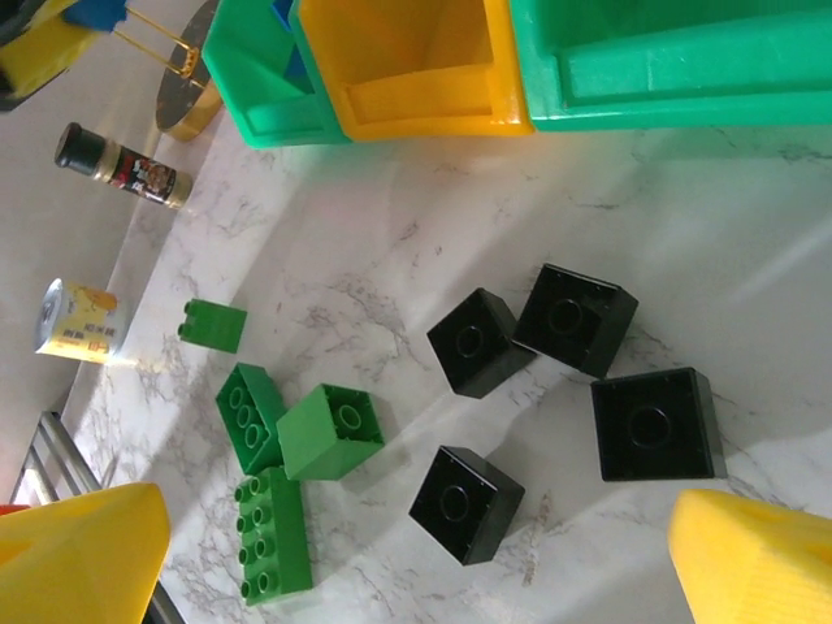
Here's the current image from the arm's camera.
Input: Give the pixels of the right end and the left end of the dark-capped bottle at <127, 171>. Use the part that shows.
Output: <188, 197> and <58, 141>
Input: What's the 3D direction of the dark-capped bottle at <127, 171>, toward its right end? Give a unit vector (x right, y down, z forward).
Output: (0.68, 0.27, 0.68)
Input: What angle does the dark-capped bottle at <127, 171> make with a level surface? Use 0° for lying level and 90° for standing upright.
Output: 87 degrees.
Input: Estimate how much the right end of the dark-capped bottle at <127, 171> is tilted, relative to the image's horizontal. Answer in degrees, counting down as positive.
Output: 23
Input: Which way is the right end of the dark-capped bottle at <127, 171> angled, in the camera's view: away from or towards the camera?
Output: Away from the camera.
